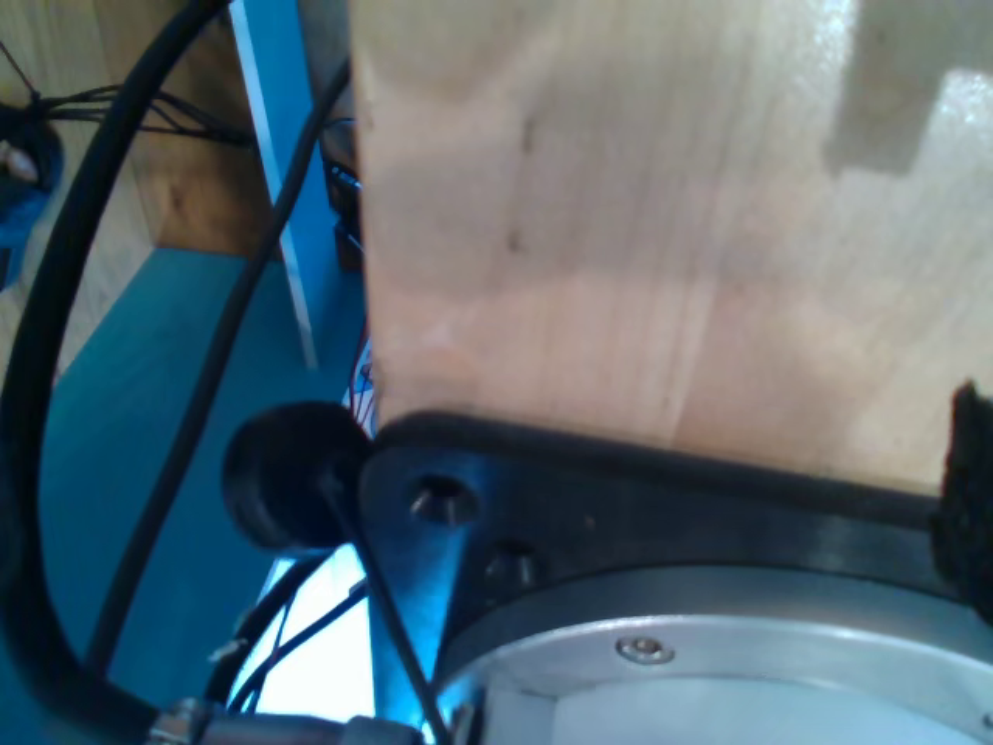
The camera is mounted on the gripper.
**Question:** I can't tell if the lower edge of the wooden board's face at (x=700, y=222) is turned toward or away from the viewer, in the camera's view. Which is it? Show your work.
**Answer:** Normal (right, down, forward): [-0.17, 0.68, -0.71]
Result: away

